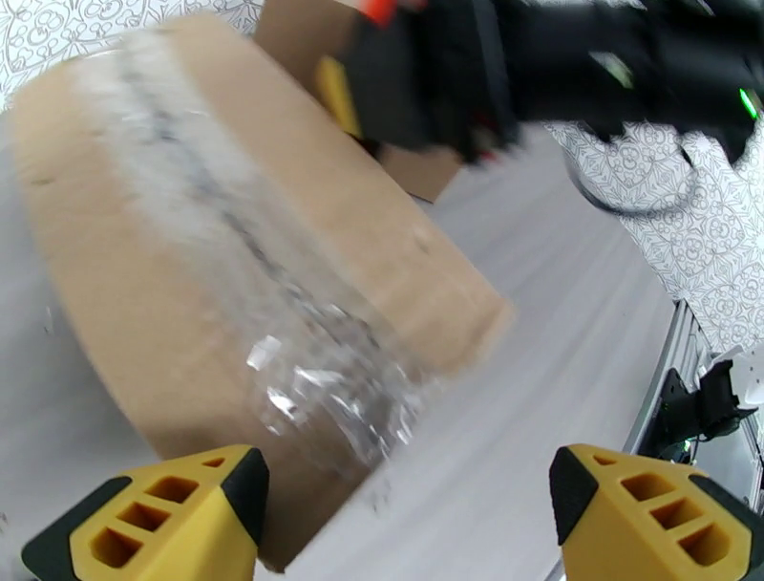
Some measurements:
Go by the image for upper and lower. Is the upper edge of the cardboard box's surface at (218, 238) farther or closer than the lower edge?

Farther.

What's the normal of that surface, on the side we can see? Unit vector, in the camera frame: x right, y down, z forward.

x=0.42, y=-0.41, z=-0.81

